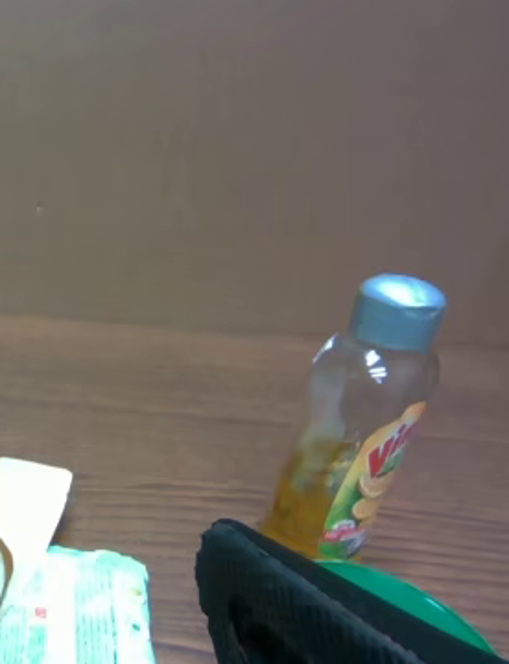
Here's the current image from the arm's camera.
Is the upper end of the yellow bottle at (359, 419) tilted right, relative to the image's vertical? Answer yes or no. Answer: yes
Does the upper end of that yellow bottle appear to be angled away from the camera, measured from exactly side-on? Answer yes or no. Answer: no
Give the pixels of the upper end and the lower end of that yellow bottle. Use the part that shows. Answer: (412, 277) and (307, 556)
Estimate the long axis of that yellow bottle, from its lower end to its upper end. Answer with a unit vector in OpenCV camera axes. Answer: [0.24, -0.93, -0.27]
